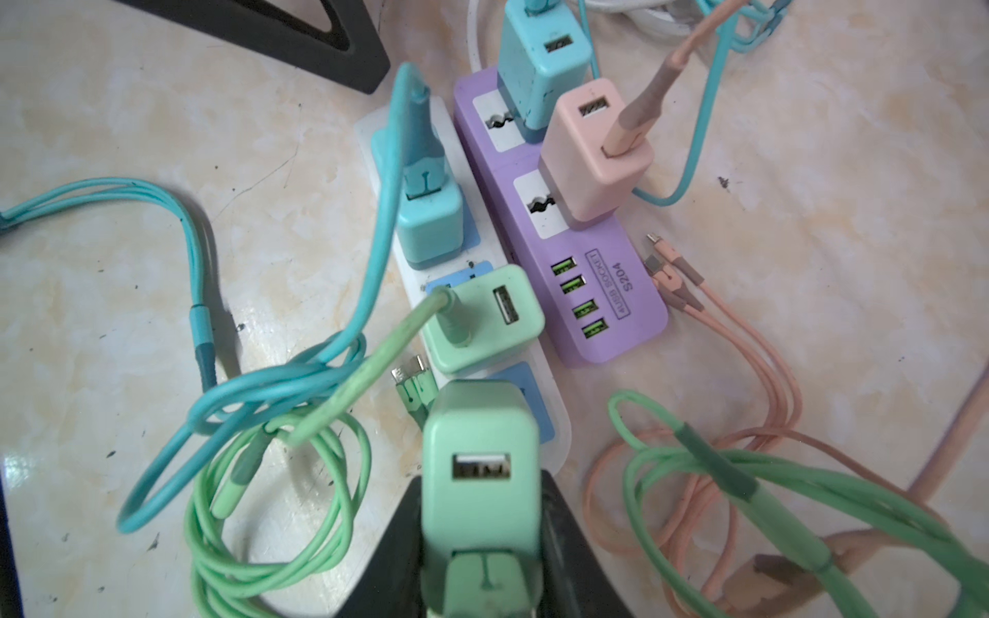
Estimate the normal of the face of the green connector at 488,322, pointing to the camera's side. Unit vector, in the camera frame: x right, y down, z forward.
[0.03, -0.16, -0.99]

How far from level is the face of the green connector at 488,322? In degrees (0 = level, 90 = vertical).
4 degrees

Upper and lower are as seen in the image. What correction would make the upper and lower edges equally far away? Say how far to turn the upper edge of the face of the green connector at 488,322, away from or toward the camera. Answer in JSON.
{"turn": "toward", "degrees": 7}

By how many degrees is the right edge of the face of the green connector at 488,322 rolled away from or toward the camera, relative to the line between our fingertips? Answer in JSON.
{"direction": "toward", "degrees": 1}

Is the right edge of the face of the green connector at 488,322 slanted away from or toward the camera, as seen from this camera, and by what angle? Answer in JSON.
{"direction": "away", "degrees": 1}

